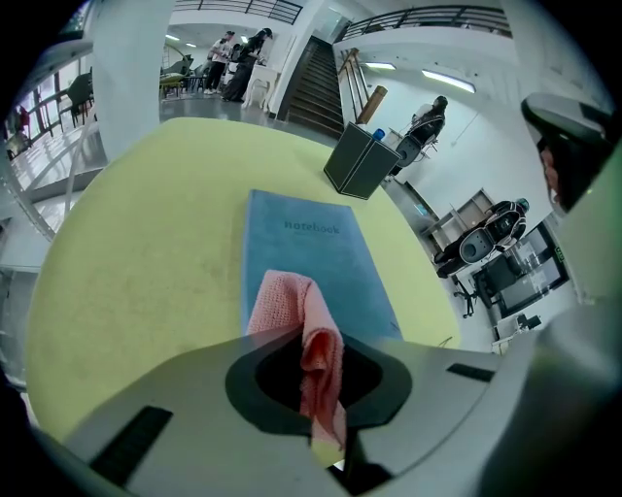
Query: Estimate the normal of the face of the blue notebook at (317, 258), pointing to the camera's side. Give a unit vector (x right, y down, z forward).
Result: (0.36, -0.54, -0.76)
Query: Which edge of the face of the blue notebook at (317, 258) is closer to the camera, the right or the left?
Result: the left edge
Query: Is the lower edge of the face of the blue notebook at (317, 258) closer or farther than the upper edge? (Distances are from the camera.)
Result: closer
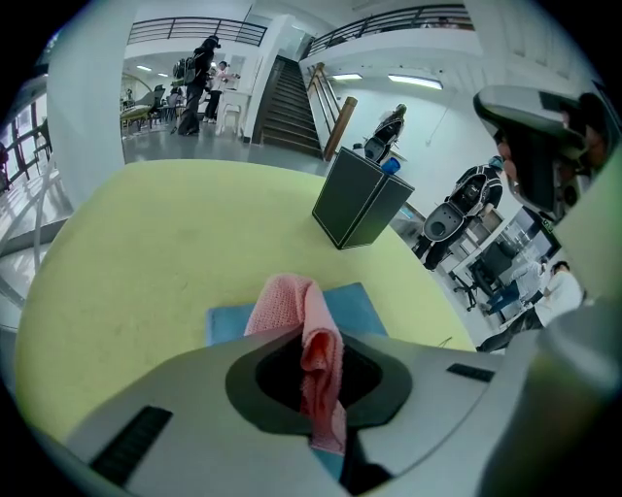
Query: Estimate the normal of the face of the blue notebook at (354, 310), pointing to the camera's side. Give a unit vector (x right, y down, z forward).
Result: (0.29, -0.65, -0.70)
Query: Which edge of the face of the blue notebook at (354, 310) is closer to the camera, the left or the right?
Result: the left edge
